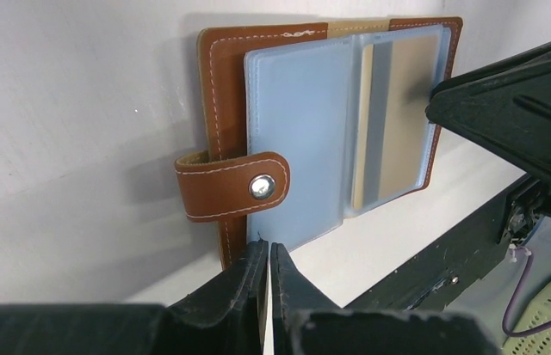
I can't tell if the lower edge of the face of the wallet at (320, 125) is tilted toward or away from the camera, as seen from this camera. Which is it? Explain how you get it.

Normal (right, down, forward): x=0.63, y=0.33, z=-0.70
Result: Away

